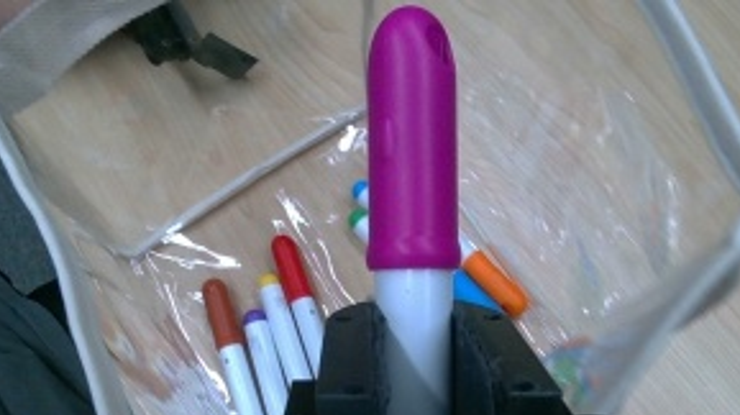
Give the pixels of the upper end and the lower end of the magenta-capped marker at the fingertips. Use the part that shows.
[407, 8] and [413, 269]
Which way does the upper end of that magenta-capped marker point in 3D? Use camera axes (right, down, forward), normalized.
(-0.02, -0.98, 0.21)
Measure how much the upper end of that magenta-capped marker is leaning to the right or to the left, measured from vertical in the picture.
Left by 1°
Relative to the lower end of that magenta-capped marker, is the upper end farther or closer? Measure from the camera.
Farther
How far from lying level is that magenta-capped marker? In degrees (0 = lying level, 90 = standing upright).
15°
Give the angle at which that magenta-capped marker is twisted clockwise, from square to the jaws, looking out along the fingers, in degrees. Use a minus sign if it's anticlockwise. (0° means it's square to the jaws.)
-1
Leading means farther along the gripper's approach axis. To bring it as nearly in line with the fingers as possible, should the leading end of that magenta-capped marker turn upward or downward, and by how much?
Turn it down by 70°
